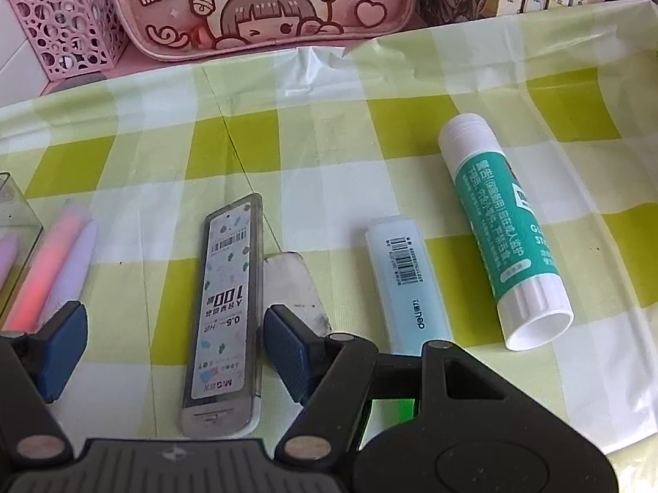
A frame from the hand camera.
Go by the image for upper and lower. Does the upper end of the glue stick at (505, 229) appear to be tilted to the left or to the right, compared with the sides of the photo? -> left
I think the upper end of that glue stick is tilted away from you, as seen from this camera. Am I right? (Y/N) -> Y
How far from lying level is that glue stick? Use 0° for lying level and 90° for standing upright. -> 1 degree
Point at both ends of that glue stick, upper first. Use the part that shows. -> (457, 116) and (539, 346)
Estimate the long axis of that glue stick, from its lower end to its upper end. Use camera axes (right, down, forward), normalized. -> x=-0.06, y=-0.79, z=0.60
